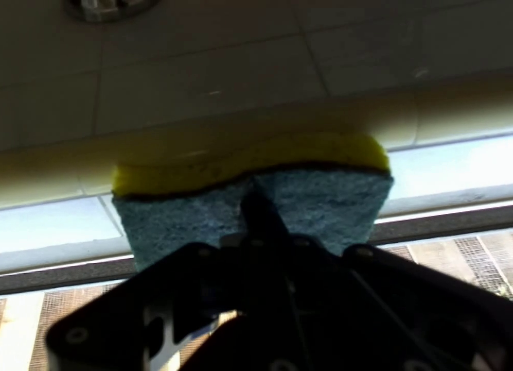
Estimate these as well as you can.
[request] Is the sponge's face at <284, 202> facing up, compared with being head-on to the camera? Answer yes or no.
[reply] No
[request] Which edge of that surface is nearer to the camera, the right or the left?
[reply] The left edge
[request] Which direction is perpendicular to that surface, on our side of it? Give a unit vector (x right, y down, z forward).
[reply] (0.17, 0.61, -0.77)
